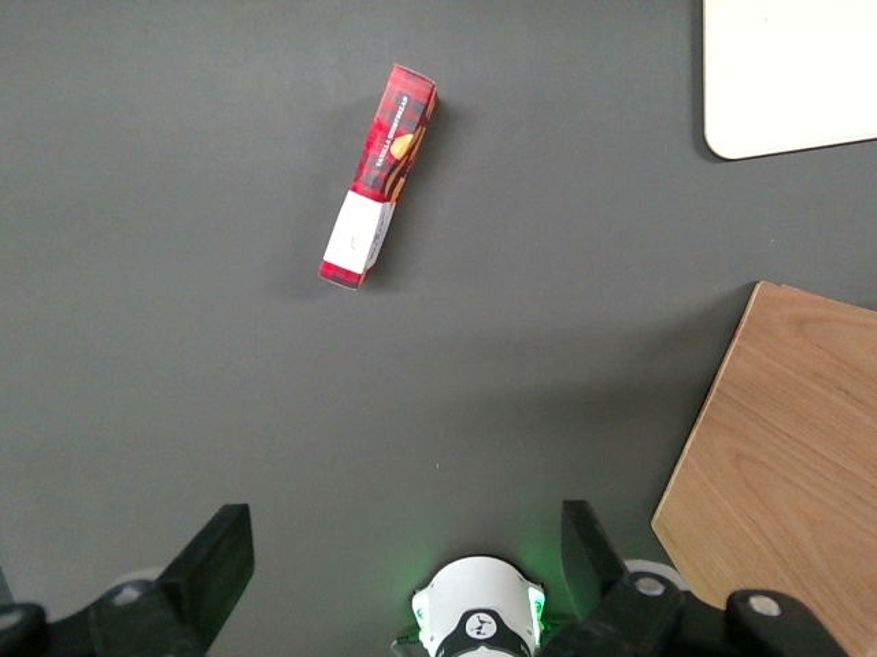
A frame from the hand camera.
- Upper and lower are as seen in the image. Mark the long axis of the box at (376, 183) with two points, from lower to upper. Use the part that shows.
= (338, 283) and (418, 74)
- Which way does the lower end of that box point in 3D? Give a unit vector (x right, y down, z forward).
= (-0.39, 0.89, 0.24)
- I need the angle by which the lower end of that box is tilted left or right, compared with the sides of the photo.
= left by 21 degrees
